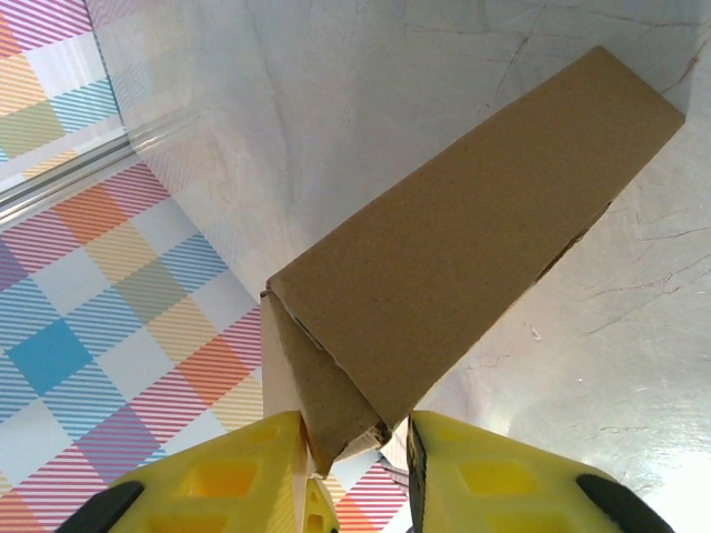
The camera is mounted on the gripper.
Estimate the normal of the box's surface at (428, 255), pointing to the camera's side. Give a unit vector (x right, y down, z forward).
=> (0.05, -0.47, -0.88)
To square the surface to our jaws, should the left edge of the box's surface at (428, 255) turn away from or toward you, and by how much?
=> Turn it 3° away from me
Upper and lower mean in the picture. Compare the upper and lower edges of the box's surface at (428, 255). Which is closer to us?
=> The lower edge
